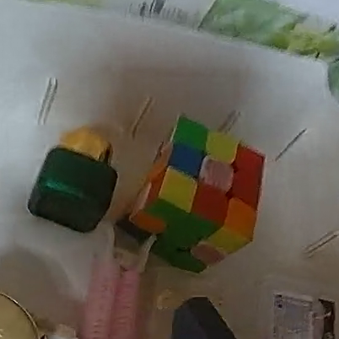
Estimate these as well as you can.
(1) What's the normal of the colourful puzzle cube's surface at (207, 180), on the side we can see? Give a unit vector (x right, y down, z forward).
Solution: x=0.41, y=-0.47, z=-0.78
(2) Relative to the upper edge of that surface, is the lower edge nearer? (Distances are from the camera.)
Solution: Yes
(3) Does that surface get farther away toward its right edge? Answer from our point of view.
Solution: Yes
